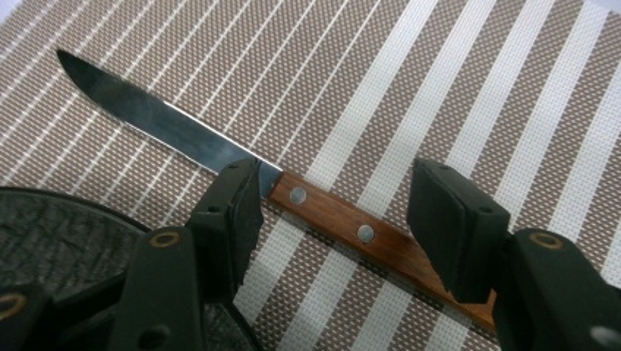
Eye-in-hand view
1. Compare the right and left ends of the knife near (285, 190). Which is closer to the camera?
right
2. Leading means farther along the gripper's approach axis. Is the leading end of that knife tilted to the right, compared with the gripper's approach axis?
no
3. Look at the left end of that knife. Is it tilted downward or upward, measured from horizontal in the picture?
up
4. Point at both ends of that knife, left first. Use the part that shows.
(54, 56) and (501, 315)
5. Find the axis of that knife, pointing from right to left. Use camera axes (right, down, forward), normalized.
x=-0.86, y=-0.48, z=0.16
